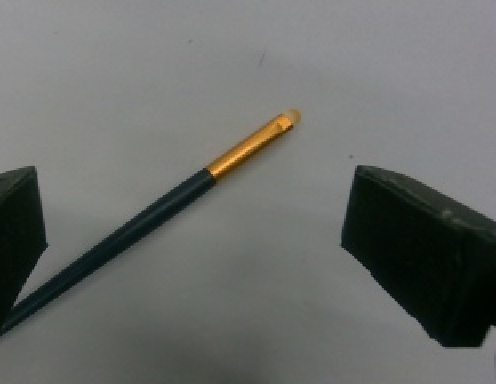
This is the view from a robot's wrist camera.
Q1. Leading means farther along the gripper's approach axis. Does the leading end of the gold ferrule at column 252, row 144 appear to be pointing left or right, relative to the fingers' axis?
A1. right

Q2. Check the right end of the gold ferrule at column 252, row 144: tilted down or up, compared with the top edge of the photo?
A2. up

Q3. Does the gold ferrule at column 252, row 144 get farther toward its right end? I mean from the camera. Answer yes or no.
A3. yes

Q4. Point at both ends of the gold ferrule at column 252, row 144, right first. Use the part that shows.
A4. column 298, row 112 and column 211, row 174

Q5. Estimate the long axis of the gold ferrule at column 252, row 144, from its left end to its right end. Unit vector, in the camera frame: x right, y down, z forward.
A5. x=0.77, y=-0.57, z=0.27

